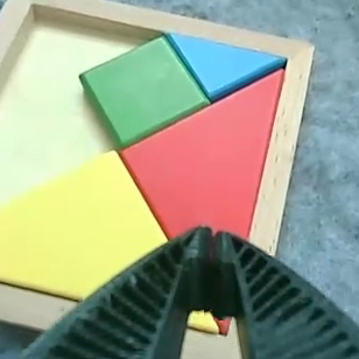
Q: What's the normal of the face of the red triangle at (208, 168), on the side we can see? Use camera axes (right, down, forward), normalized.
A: (-0.04, -0.39, -0.92)
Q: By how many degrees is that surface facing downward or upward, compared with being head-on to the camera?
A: 24 degrees upward
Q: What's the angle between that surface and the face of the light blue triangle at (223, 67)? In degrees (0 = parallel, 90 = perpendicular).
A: 2 degrees
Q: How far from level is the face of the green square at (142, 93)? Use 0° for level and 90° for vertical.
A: 1 degree
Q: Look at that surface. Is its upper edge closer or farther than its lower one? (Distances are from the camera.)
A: farther
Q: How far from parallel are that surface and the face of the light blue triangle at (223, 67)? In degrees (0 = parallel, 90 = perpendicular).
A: 1 degree
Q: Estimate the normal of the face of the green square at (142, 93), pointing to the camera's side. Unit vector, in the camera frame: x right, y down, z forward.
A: (-0.04, -0.40, -0.91)
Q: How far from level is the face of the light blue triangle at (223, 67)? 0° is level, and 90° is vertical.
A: 2 degrees
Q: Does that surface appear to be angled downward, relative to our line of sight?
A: no
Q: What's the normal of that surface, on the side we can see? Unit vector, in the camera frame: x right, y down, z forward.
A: (-0.03, -0.42, -0.91)
